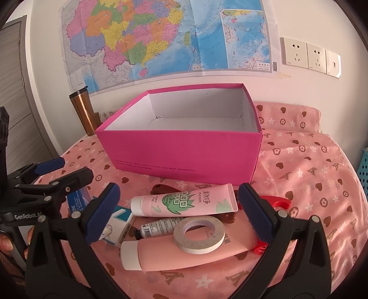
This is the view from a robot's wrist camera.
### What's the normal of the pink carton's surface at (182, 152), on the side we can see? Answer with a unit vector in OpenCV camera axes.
x=-0.27, y=0.64, z=-0.72

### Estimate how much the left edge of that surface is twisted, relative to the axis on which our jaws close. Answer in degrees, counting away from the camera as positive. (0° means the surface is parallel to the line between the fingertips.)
17

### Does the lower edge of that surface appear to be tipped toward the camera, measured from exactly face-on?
no

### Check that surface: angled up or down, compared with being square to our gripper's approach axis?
down

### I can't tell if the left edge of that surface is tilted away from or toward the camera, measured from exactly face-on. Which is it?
away

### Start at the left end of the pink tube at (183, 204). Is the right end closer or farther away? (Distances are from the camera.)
closer

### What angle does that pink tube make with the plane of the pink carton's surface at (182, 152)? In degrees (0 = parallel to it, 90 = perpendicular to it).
17 degrees

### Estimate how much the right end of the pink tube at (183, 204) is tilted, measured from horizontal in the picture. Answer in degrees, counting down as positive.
-6

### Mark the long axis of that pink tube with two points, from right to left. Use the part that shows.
(236, 196) and (130, 207)

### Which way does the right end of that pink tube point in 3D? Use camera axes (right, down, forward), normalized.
x=0.98, y=-0.16, z=-0.11

